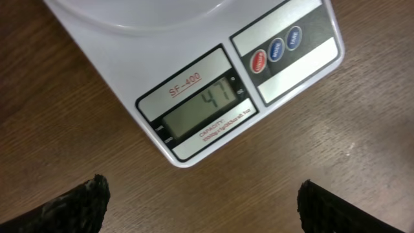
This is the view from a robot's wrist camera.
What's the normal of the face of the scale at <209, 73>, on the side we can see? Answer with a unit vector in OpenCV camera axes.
x=0.19, y=0.26, z=-0.95

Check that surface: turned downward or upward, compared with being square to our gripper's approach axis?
up

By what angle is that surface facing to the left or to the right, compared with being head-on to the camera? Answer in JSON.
{"direction": "right", "degrees": 11}

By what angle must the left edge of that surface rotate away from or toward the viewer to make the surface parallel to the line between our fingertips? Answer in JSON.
{"turn": "away", "degrees": 11}

